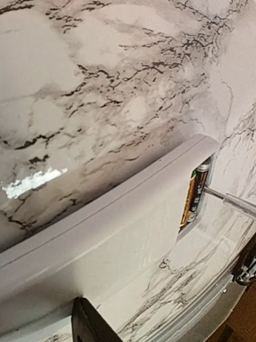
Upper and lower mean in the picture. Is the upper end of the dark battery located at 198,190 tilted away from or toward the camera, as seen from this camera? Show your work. Ends: upper 205,156; lower 189,223
Axis, lower to upper (right, down, forward): (0.04, -0.85, -0.53)
Result: Toward
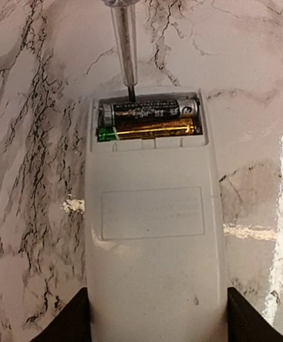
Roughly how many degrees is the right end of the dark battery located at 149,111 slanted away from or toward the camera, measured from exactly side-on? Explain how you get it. Ends: right 198,108; left 101,116
Axis, left to right (right, down, forward): (0.99, -0.08, -0.10)
Result: 3 deg toward
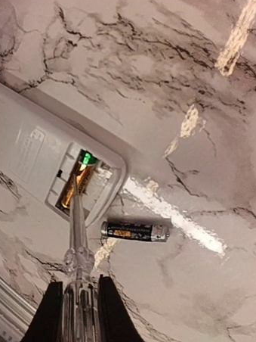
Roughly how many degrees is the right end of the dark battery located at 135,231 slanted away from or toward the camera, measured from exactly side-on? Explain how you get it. Ends: right 168,234; left 101,228
Axis, left to right (right, down, forward): (0.95, 0.00, -0.30)
Result: 15 deg toward
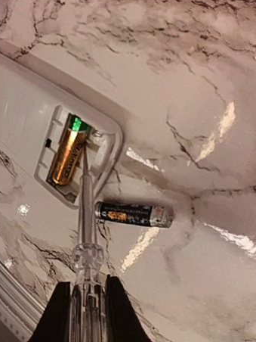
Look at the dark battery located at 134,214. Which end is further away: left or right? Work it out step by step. Ends: left 94,211; right 173,217
Axis, right to left (right, down, forward): (-0.90, 0.00, 0.44)
Result: Left
